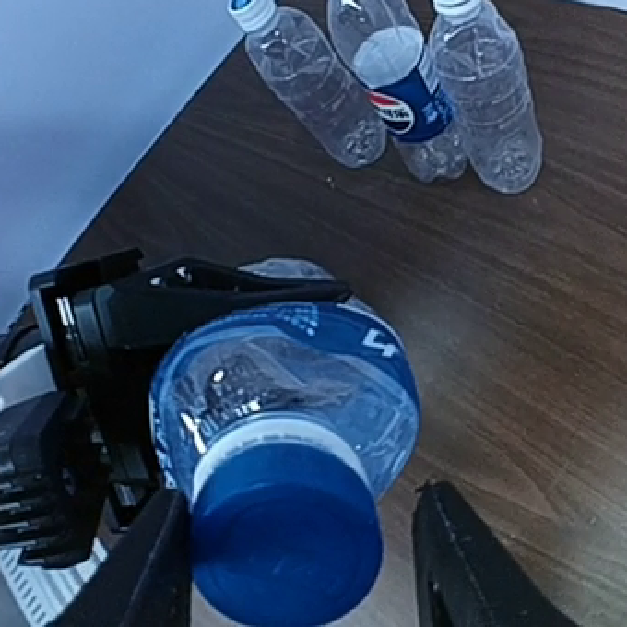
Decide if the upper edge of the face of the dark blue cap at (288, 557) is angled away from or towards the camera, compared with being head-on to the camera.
Towards.
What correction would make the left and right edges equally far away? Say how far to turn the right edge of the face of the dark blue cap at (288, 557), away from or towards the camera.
Turn it 1° towards the camera.
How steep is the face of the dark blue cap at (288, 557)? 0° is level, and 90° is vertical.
43°.
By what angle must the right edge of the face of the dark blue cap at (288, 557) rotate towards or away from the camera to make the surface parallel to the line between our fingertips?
Turn it 2° towards the camera.
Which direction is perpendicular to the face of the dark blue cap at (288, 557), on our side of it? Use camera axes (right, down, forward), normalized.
(0.05, 0.14, -0.99)
